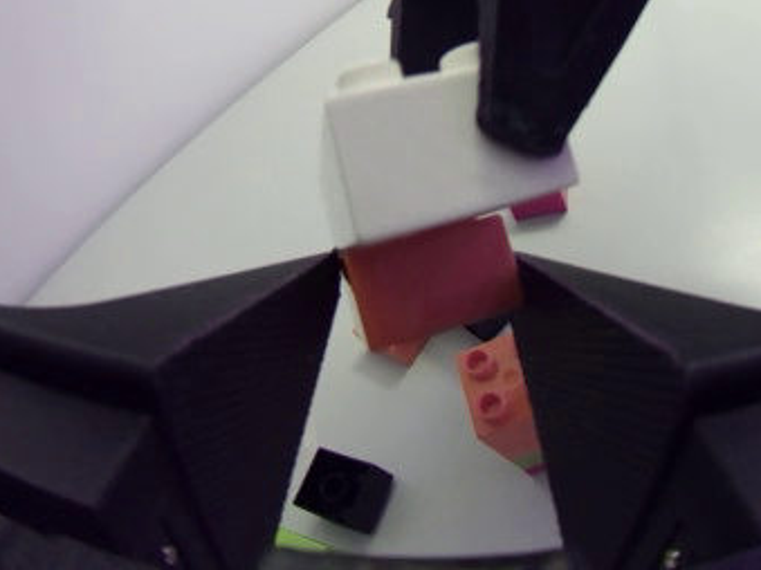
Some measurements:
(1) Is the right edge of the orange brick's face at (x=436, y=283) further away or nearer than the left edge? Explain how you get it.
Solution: Normal (right, down, forward): (0.11, 0.23, -0.97)
Result: further away
